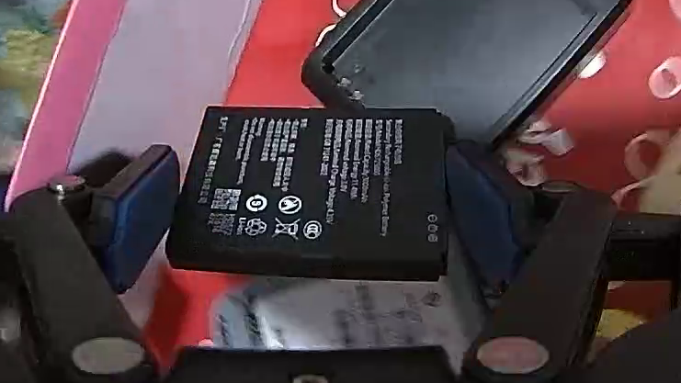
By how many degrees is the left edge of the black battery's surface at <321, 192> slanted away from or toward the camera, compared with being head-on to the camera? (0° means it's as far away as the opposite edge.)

6 degrees away from the camera

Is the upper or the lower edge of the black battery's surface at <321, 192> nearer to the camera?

the lower edge

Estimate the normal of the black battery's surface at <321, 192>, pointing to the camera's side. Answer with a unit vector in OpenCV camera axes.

x=-0.06, y=-0.47, z=-0.88

